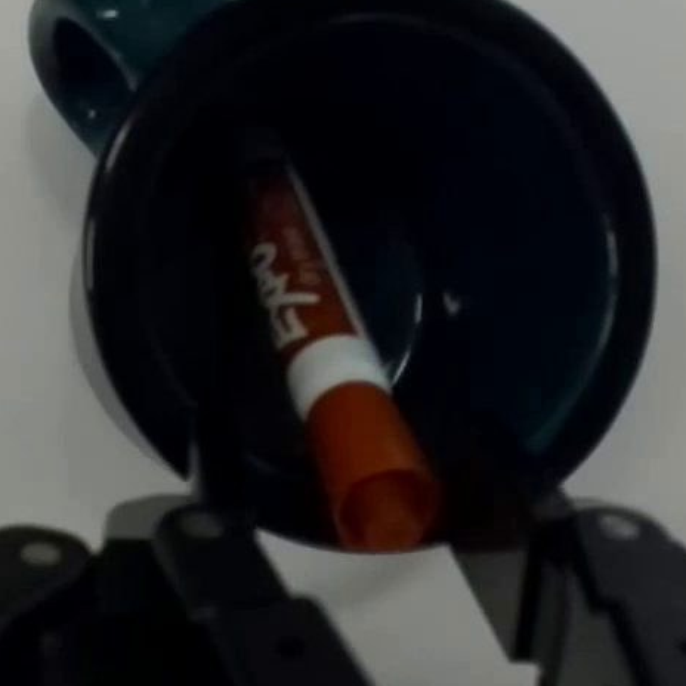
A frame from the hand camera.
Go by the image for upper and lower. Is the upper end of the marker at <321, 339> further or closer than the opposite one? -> Further.
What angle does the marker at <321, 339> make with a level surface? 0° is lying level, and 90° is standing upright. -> 46 degrees.
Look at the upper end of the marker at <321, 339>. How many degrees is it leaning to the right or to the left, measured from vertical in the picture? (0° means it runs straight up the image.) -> 19 degrees left.
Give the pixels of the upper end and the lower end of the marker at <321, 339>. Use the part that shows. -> <247, 131> and <396, 552>
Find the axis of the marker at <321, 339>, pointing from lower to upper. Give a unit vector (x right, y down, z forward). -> [-0.24, -0.65, 0.72]
